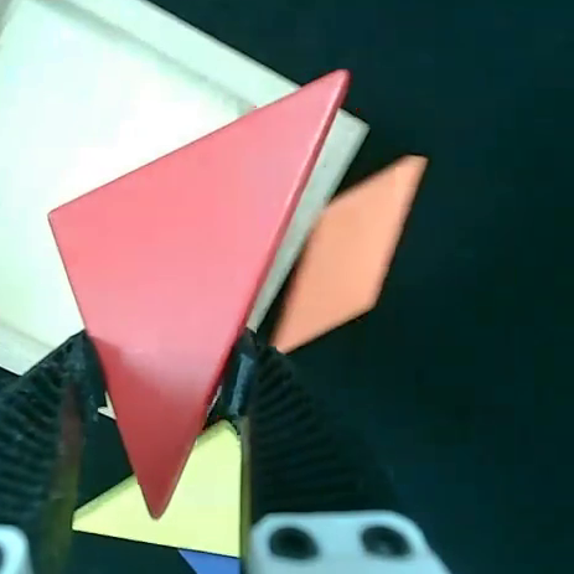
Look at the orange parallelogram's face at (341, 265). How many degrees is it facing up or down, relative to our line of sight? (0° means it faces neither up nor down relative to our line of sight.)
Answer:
15° down.
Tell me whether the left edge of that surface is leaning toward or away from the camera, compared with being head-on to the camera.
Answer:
Toward.
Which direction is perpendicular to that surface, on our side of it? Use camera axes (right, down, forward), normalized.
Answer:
(0.21, 0.28, -0.94)
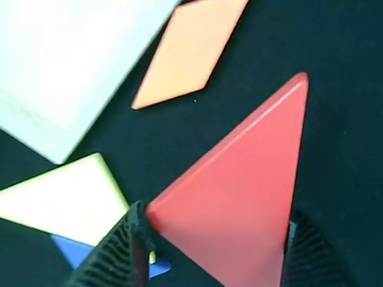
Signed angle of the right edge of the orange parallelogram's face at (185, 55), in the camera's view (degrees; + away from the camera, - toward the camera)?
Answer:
4
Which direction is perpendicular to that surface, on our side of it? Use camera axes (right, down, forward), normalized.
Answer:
(0.09, 0.32, -0.94)
